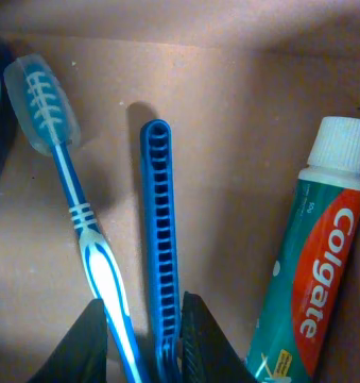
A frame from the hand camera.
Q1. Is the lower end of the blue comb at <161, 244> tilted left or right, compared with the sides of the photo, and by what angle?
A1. 3° right.

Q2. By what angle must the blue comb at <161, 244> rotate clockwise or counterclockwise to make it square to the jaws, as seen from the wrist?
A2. Turn it 4° clockwise.

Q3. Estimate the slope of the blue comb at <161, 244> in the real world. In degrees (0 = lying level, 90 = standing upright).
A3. 2°.

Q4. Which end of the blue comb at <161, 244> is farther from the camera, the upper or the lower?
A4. Lower.

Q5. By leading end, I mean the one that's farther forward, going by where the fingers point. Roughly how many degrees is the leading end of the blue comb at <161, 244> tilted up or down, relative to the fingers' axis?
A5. 71° up.

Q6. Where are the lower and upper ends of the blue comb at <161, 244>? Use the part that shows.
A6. <169, 382> and <154, 119>

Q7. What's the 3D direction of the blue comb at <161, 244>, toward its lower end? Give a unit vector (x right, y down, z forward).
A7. [0.05, 0.99, 0.11]

